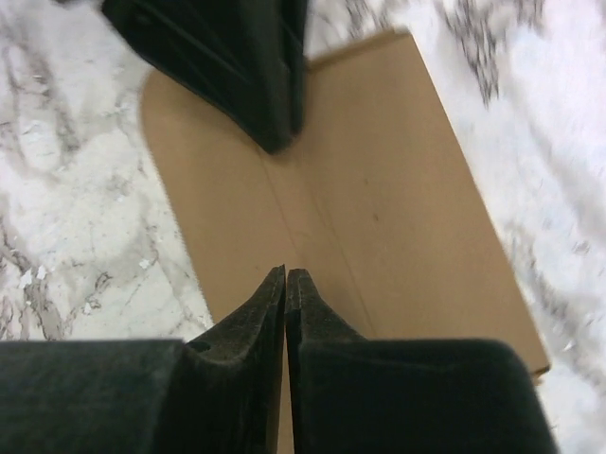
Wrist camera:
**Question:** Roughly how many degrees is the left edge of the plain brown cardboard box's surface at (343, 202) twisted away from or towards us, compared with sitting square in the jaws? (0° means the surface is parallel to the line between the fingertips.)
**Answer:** 3° away from us

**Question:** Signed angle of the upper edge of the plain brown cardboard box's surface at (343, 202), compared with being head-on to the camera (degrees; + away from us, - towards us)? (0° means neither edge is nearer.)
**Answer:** 7

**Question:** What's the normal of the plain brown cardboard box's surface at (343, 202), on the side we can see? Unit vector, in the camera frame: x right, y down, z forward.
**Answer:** x=-0.04, y=-0.05, z=-1.00

